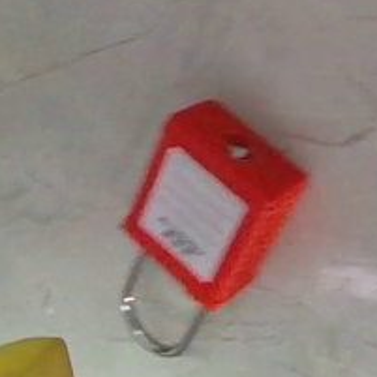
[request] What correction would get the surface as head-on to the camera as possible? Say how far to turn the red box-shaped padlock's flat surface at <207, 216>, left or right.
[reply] Turn it 40° right.
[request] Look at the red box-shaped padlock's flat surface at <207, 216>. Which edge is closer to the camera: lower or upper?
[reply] The upper edge.
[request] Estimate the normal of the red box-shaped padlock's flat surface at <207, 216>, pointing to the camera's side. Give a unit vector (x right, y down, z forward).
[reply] x=-0.63, y=0.32, z=-0.71
